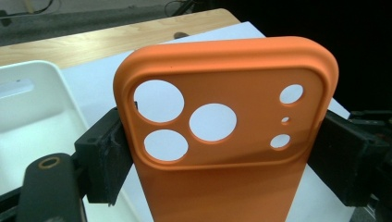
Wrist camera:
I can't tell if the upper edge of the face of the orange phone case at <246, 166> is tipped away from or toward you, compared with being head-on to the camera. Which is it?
toward me
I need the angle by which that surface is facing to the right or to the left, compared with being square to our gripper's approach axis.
0°
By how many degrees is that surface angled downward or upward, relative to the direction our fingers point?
11° downward
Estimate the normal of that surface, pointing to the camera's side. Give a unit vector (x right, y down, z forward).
(0.00, 0.48, -0.88)
